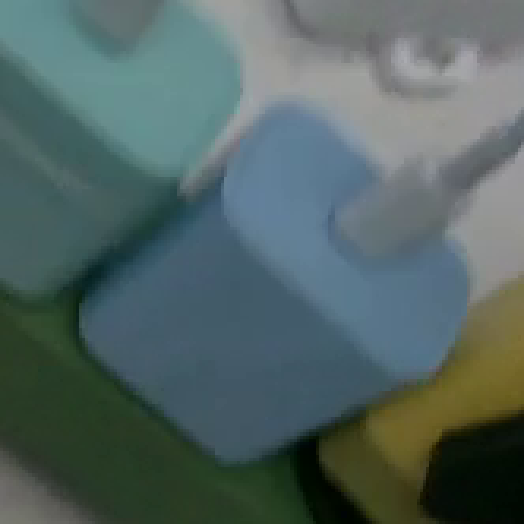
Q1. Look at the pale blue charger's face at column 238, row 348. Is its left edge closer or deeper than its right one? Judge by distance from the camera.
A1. deeper

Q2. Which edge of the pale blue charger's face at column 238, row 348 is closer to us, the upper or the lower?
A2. upper

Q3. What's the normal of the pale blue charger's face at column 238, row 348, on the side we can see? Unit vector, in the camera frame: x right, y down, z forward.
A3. [-0.32, 0.63, -0.71]

